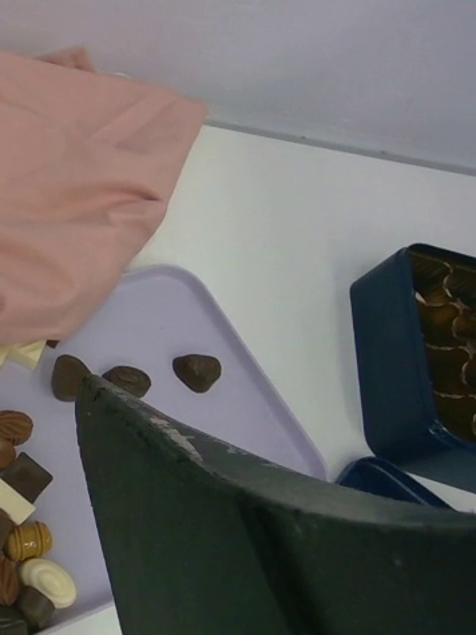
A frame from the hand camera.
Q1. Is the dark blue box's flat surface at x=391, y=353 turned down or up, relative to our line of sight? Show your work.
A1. Normal (right, down, forward): (-0.86, -0.31, -0.41)
Result: Up.

